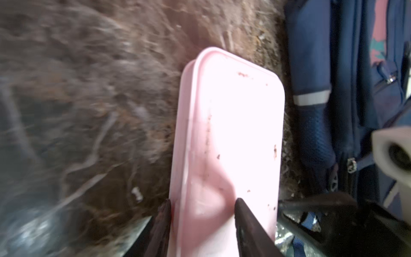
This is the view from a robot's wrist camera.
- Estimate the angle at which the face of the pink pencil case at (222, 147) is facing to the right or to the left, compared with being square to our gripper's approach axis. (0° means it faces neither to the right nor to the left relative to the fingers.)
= 29 deg to the right.
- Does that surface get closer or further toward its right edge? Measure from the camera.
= Further.
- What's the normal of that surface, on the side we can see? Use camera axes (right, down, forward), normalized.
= x=0.46, y=0.01, z=-0.89
